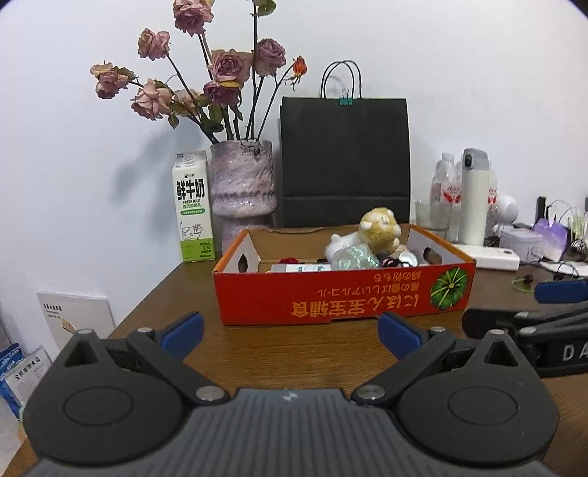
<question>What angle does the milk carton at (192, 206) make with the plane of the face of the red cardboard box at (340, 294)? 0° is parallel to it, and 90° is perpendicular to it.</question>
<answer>4°</answer>
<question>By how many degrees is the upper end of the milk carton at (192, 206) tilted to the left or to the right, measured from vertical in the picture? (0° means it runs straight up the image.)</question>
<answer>to the left by 9°</answer>
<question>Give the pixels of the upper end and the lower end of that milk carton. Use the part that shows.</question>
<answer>(185, 152) and (202, 261)</answer>
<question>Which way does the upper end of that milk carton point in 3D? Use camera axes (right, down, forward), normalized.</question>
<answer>x=-0.10, y=-0.96, z=-0.25</answer>
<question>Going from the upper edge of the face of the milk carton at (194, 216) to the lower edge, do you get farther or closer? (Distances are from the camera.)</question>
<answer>farther</answer>
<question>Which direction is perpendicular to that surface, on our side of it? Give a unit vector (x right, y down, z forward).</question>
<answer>x=0.20, y=0.23, z=-0.95</answer>
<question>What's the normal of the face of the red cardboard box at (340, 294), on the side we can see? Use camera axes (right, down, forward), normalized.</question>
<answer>x=0.00, y=0.31, z=-0.95</answer>
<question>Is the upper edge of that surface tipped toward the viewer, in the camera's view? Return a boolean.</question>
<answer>true</answer>
